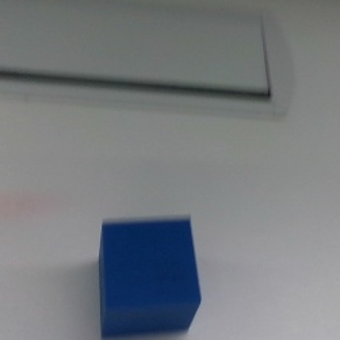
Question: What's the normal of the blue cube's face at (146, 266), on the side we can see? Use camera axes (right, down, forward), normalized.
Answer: (0.11, -0.49, -0.86)

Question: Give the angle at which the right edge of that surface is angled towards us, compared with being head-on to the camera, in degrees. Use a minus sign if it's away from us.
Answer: -5

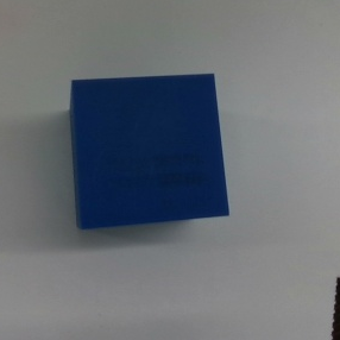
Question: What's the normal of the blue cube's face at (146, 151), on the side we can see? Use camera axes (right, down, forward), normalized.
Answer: (0.16, -0.04, -0.99)

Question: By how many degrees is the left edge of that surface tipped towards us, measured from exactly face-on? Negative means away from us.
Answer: 7

